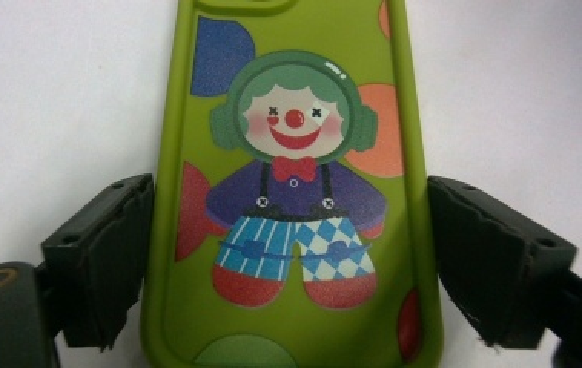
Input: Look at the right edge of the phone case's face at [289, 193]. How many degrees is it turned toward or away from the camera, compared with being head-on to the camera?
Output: Away by 6°
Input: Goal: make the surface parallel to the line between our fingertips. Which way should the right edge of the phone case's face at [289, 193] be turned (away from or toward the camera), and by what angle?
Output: 0°
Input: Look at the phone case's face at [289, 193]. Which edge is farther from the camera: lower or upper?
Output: Upper
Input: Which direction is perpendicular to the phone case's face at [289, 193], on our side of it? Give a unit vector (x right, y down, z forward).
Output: x=0.10, y=-0.26, z=-0.96
